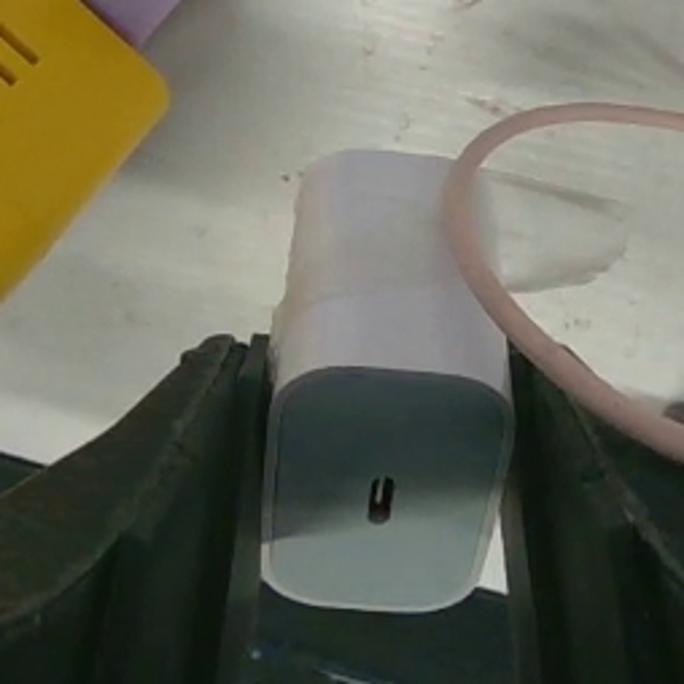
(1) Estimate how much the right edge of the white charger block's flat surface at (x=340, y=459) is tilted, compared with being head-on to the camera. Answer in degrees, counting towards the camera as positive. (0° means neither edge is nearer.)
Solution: 4
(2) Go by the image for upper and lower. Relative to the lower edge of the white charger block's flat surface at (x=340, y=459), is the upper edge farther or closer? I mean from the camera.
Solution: closer
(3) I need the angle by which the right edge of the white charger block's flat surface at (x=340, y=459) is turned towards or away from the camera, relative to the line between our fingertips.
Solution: 0°
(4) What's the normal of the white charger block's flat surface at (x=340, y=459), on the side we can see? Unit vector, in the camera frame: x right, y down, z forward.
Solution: [-0.05, 0.56, -0.83]
